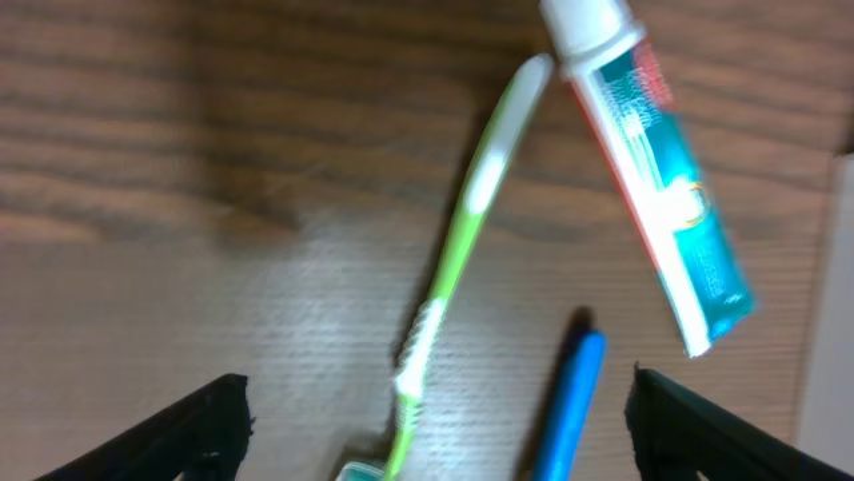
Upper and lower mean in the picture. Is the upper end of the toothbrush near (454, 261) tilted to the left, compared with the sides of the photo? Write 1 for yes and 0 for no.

0

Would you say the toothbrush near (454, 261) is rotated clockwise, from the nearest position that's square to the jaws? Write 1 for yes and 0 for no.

1

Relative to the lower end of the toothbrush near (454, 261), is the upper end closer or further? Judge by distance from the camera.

Closer

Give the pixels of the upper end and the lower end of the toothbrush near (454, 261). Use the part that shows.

(531, 49) and (375, 476)

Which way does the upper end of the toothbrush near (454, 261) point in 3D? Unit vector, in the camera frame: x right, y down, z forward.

(0.32, -0.92, -0.22)

